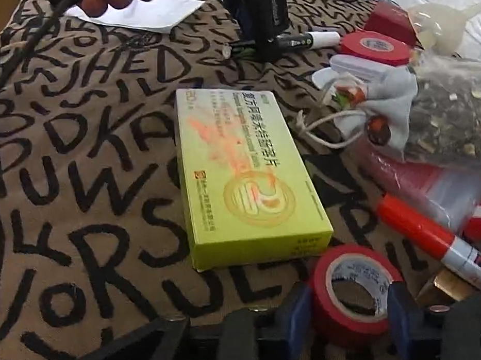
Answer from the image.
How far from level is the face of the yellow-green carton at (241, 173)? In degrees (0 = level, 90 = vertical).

1 deg.

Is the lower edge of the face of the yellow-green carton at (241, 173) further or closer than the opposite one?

Closer.

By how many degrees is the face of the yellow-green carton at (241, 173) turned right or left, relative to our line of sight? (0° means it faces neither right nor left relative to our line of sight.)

11 deg right.

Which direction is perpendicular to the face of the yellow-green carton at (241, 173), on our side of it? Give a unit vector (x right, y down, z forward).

[0.14, -0.70, -0.70]

